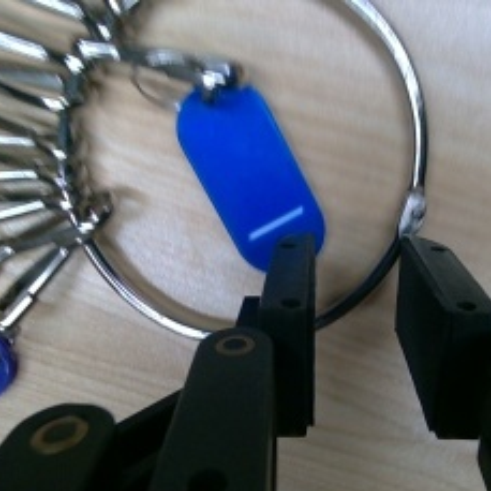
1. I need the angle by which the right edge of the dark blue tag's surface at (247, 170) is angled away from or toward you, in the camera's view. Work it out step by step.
Normal (right, down, forward): (-0.13, 0.19, -0.97)
Result: 7 deg toward
